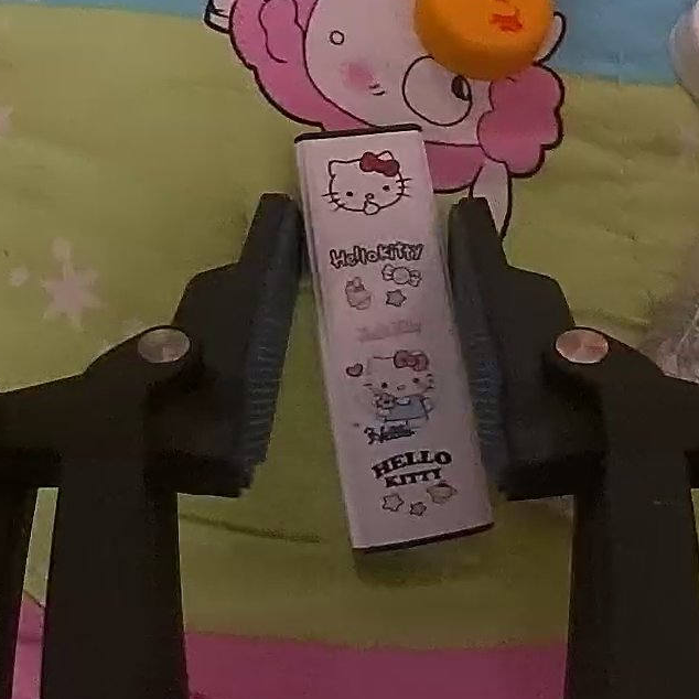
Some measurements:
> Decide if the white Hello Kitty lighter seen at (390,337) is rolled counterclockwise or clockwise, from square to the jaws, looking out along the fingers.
CCW
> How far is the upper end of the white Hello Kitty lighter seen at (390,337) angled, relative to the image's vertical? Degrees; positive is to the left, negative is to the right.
10
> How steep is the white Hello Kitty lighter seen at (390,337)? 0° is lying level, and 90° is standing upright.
1°
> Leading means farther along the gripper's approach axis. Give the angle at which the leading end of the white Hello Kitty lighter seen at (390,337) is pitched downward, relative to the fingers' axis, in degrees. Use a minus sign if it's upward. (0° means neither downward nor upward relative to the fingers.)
-46
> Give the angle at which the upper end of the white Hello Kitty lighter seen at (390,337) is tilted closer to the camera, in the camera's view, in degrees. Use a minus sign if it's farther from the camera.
-4
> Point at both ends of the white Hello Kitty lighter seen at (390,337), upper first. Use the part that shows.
(356,129) and (426,542)
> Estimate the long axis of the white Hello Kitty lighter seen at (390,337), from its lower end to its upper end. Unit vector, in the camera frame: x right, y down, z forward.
(-0.14, -0.99, 0.06)
